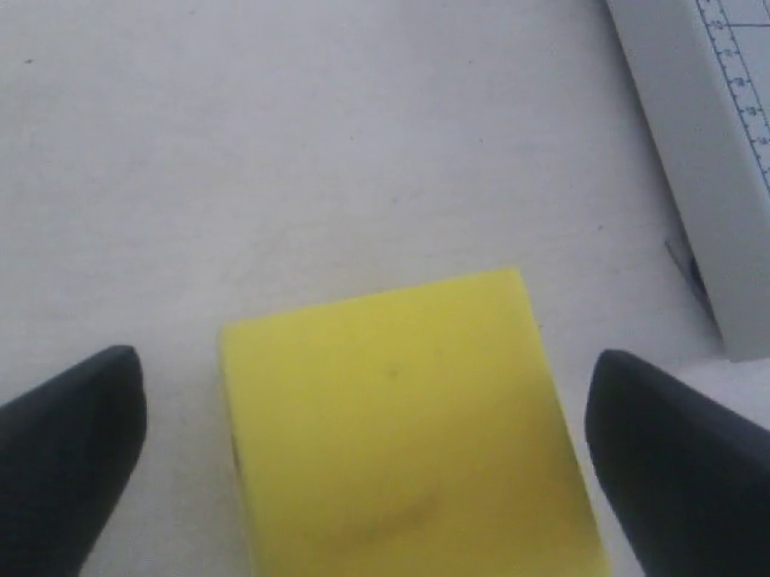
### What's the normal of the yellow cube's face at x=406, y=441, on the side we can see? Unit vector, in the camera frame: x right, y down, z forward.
[0.24, -0.27, -0.93]

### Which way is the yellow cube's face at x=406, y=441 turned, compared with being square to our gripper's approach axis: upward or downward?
up

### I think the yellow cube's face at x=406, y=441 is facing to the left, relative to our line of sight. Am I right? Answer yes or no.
no

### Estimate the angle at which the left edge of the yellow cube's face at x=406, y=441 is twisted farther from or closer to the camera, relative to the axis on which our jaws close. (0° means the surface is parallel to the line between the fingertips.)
11° closer

